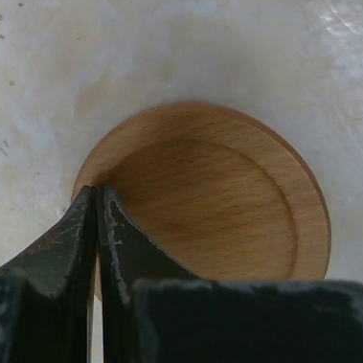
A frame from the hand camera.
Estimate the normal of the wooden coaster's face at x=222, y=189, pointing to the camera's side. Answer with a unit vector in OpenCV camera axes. x=-0.16, y=0.29, z=-0.94
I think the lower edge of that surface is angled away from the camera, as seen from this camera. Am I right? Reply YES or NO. YES
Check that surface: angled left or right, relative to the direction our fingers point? Left
